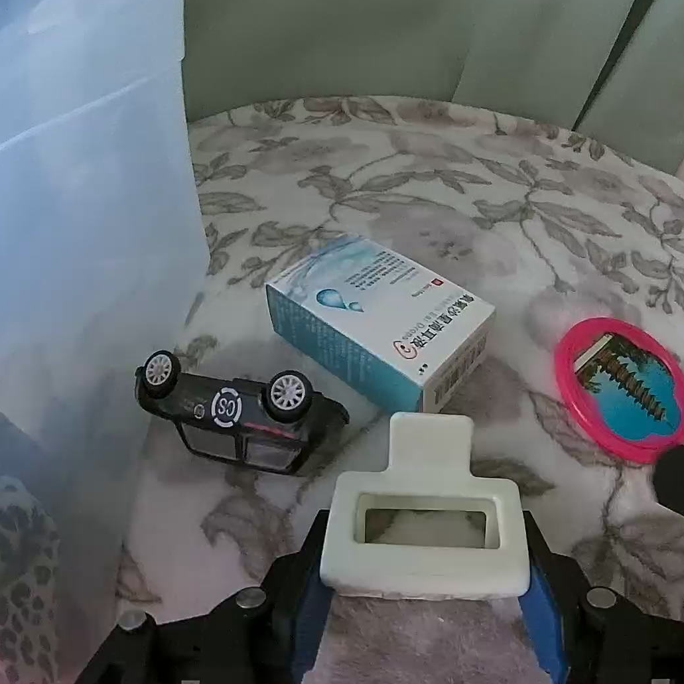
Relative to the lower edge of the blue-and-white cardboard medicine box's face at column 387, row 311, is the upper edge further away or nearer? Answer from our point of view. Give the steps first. Normal (right, down, forward): (-0.03, -0.65, -0.76)
Result: further away
